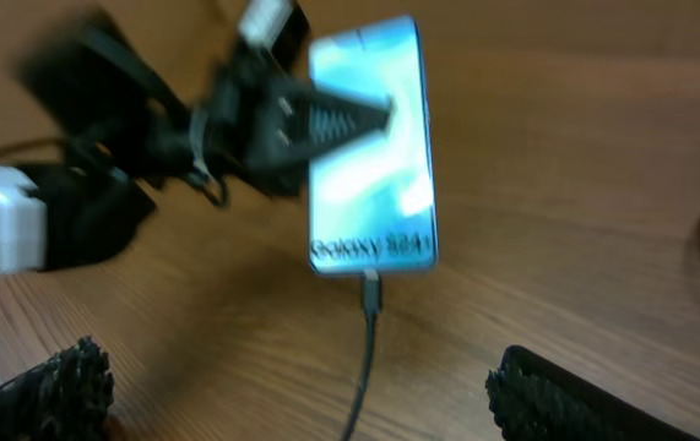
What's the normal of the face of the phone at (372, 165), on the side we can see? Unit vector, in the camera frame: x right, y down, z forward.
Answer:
x=-0.21, y=-0.22, z=-0.95
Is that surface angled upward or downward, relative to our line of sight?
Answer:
Up
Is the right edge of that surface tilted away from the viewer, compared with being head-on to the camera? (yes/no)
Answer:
No
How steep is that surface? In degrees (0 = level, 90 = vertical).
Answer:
20°
